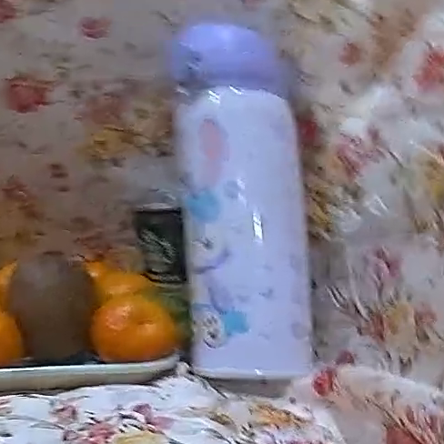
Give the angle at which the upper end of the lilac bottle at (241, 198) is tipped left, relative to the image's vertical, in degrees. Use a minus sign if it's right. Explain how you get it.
Ends: upper (218, 22); lower (251, 378)
Result: 5
